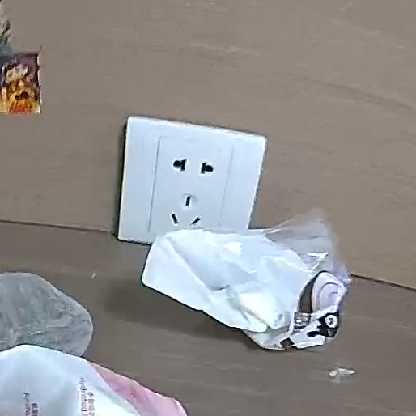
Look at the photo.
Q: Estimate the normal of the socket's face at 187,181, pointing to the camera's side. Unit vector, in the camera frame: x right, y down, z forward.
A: x=0.05, y=0.40, z=-0.92
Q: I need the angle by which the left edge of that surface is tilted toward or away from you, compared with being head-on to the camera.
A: toward by 1 degree
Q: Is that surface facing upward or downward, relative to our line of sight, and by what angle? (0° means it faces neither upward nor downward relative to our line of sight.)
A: down by 21 degrees
